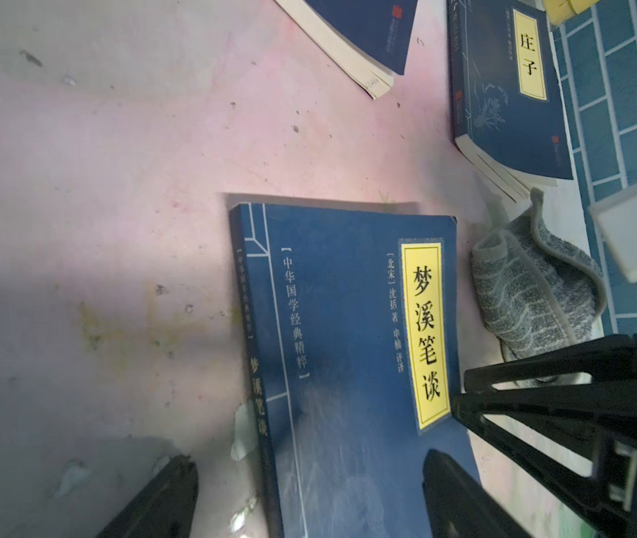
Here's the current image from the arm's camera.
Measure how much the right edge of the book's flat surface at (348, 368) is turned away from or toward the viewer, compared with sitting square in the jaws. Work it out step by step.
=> Normal (right, down, forward): [0.59, -0.14, -0.80]
Line between the fingertips: [1.00, 0.00, 0.03]
Result: Away by 35°
